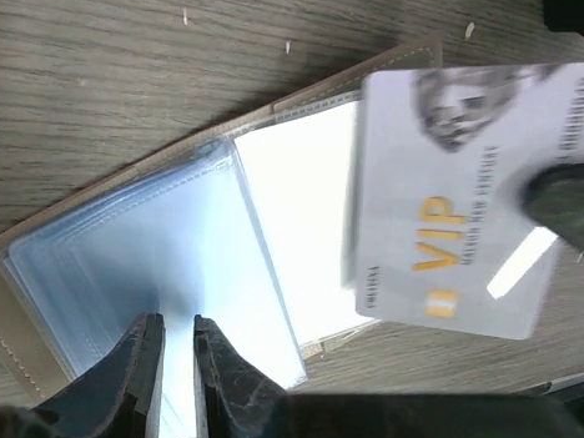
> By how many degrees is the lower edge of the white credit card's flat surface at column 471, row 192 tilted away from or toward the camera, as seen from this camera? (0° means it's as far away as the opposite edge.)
away by 19 degrees
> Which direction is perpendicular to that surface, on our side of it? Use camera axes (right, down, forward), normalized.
[-0.31, 0.36, -0.88]
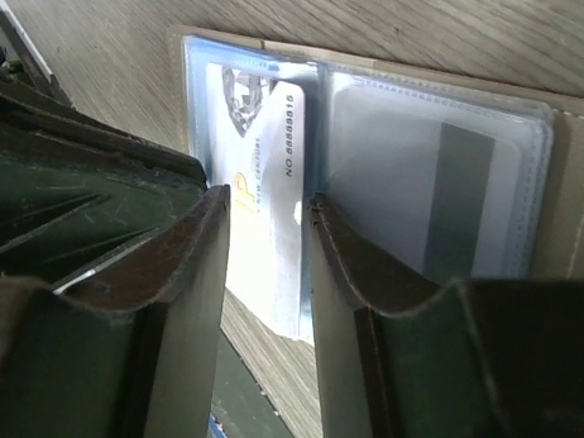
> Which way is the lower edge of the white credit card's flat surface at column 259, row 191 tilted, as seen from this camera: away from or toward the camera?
away
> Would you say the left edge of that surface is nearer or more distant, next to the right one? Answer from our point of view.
more distant
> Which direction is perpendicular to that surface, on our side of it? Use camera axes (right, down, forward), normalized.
[-0.75, 0.31, -0.59]
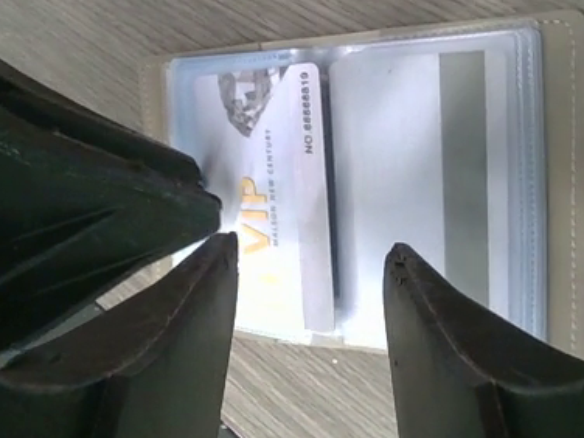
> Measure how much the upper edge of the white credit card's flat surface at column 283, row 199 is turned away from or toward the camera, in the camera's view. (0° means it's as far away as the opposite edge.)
toward by 13 degrees
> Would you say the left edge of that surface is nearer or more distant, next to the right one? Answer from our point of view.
more distant
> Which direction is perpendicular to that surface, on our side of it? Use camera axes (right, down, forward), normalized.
[-0.47, 0.22, -0.85]
